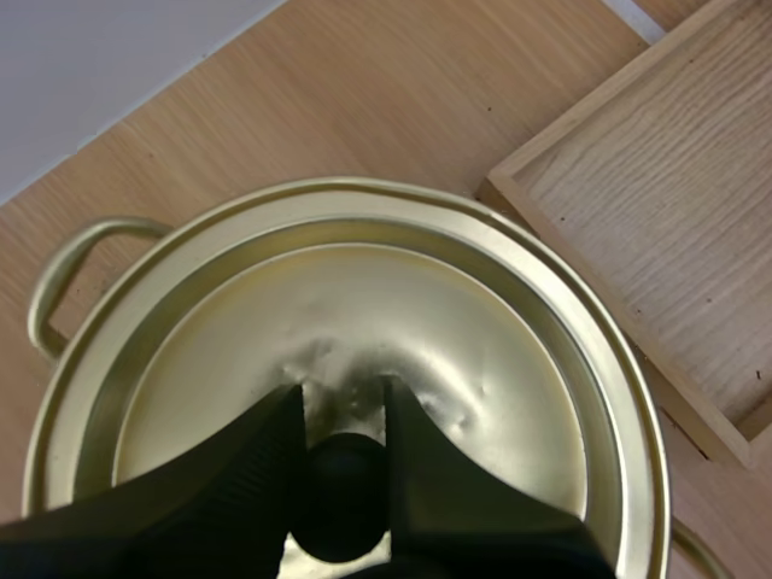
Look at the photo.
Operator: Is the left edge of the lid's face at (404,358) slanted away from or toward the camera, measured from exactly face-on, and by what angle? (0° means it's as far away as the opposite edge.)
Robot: toward by 2 degrees
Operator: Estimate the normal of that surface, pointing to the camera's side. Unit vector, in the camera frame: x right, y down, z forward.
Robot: [-0.01, -0.10, -1.00]
